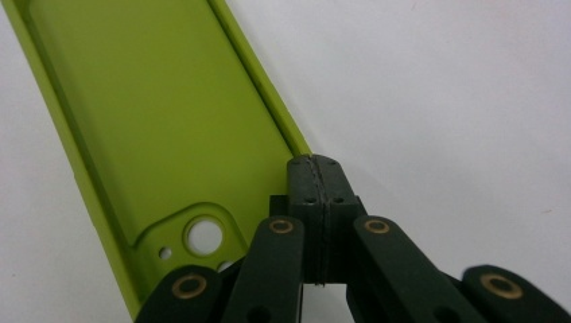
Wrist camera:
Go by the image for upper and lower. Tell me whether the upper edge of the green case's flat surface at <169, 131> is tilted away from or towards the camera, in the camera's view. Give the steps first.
Normal (right, down, forward): (0.18, -0.23, -0.96)
Result: away
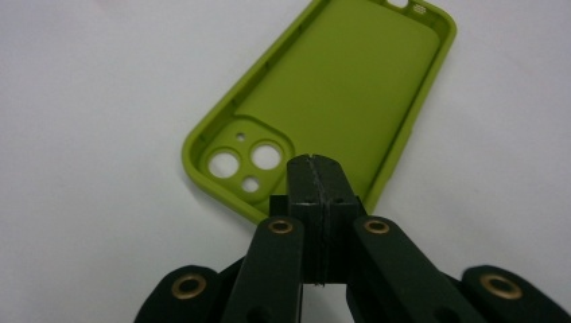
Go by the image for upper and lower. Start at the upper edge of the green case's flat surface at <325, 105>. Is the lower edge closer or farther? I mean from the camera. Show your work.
Normal (right, down, forward): (0.08, -0.42, -0.91)
Result: closer
